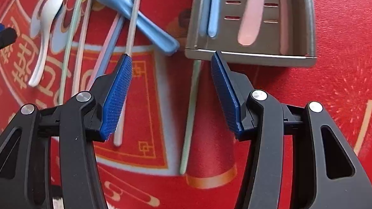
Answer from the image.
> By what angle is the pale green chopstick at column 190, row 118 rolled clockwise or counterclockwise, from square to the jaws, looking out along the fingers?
CW by 9 degrees
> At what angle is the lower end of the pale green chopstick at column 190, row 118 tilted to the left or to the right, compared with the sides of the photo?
left by 8 degrees
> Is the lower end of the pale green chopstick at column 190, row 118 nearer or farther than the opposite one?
farther
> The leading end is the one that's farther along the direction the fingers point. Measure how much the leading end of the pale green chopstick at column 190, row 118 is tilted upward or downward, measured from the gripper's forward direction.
up by 54 degrees
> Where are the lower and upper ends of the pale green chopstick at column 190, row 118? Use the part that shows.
column 181, row 175 and column 197, row 59
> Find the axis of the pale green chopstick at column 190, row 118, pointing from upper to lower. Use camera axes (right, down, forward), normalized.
(-0.11, 0.99, 0.09)
